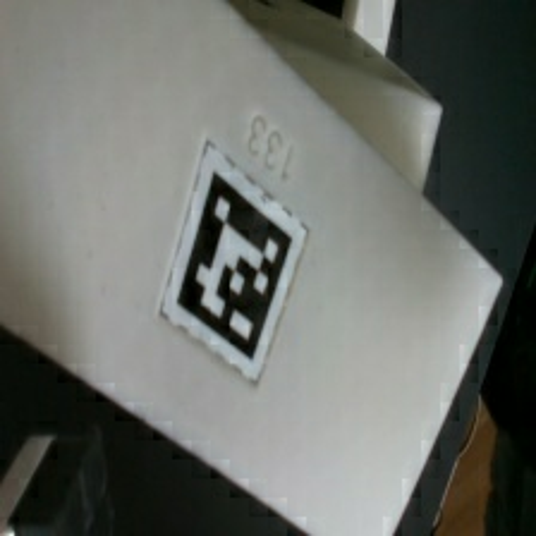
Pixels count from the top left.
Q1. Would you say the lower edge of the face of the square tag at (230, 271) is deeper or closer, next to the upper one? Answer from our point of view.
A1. Deeper

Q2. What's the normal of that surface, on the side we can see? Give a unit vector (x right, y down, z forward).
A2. [0.07, 0.37, -0.93]

